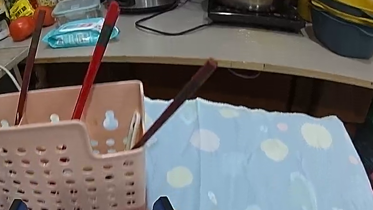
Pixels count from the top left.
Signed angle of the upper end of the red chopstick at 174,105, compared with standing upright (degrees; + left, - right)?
-31
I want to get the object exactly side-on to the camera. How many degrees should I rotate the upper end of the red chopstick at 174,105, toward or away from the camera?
turn it away from the camera by 41°
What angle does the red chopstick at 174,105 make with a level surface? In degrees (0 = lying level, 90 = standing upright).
57°
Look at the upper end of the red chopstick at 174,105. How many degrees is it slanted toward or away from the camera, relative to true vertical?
toward by 13°
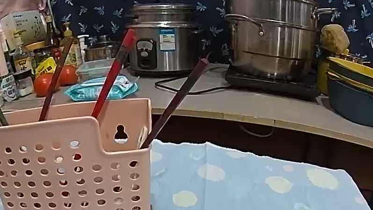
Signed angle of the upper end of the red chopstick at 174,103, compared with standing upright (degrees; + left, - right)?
-30
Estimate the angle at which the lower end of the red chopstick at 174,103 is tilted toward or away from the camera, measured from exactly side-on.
away by 30°
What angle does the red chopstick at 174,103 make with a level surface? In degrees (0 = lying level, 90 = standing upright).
57°
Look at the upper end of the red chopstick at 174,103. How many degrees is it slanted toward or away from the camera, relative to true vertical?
toward by 17°
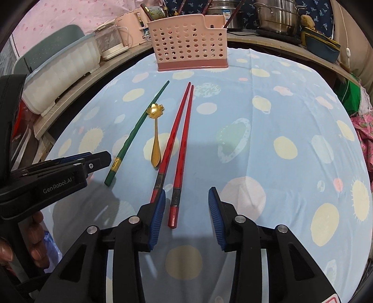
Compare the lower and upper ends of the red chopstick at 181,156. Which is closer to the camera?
lower
